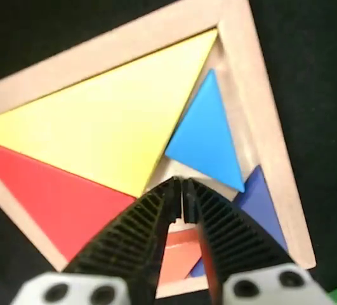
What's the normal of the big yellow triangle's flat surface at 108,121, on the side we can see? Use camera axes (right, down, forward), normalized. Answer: (-0.12, 0.48, -0.87)
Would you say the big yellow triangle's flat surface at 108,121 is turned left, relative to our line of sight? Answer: yes
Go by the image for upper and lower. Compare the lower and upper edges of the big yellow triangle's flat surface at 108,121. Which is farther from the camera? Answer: lower
